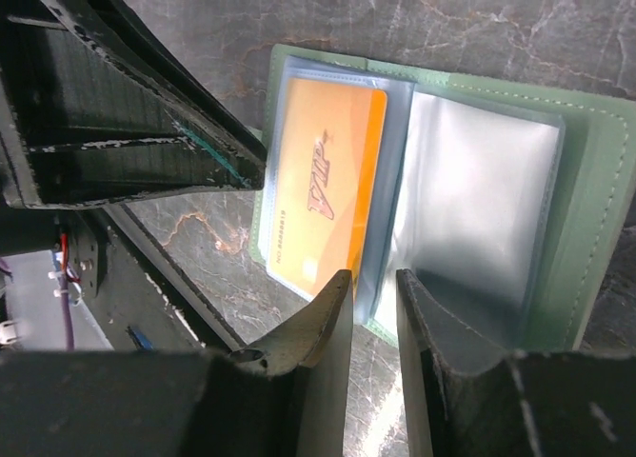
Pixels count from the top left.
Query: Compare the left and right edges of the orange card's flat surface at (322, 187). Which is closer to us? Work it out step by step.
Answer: Normal (right, down, forward): x=-0.69, y=0.14, z=-0.71
Result: right
